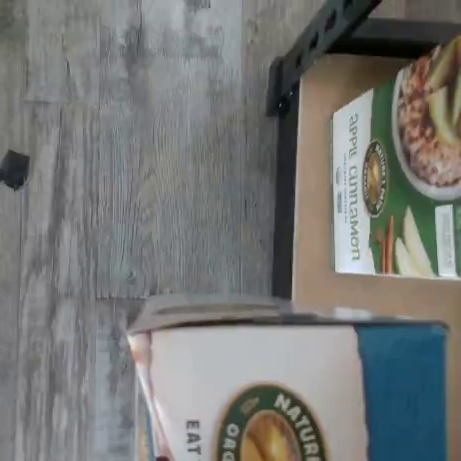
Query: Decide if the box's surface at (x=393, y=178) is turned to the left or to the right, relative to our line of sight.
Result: Left.
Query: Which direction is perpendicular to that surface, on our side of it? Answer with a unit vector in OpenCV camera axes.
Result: x=-0.98, y=0.02, z=-0.20
